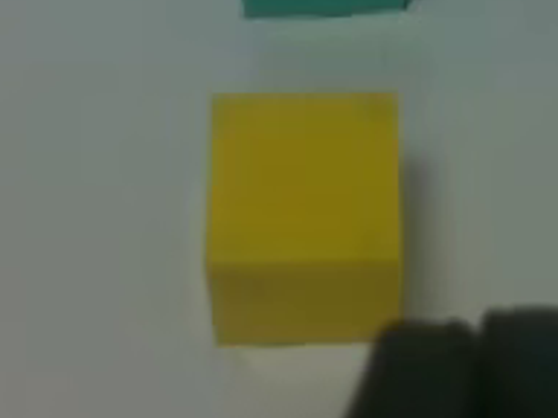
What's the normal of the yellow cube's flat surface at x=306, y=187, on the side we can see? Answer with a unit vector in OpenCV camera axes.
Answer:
[-0.01, -0.47, -0.89]
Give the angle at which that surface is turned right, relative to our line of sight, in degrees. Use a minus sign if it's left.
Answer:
0
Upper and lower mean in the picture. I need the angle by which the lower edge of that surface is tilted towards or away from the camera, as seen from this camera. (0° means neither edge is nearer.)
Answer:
Towards by 28°.
